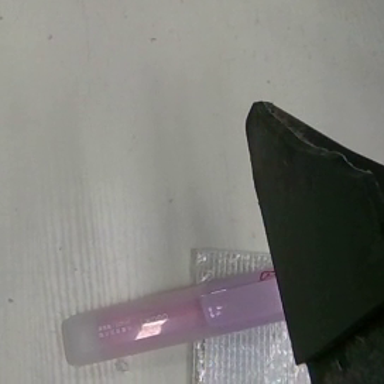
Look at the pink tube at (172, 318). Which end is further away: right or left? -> the left end
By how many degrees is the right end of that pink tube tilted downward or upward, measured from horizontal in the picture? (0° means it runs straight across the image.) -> 13° upward
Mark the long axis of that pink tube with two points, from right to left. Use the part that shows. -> (281, 293) and (63, 343)
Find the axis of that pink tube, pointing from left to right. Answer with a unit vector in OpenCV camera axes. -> [0.95, -0.27, -0.13]
